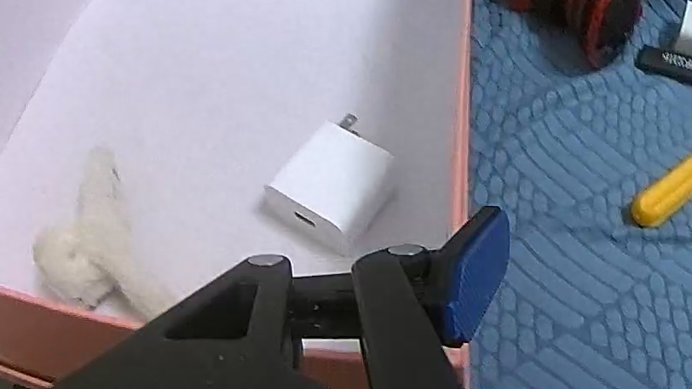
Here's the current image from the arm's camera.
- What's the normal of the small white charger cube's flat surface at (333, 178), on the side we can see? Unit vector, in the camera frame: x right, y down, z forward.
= (-0.08, -0.55, -0.83)
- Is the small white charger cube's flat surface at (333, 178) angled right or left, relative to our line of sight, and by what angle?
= Left by 6°
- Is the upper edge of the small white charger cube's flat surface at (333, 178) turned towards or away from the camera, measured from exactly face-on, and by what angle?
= Away from the camera by 35°
